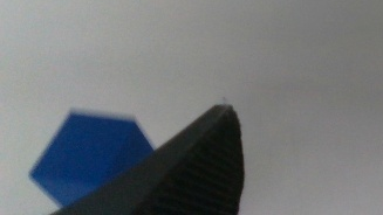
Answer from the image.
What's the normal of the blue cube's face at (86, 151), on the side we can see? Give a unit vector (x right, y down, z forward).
(-0.29, -0.57, -0.77)
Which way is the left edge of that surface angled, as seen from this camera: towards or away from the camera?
Away.
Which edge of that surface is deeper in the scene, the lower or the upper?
Upper.
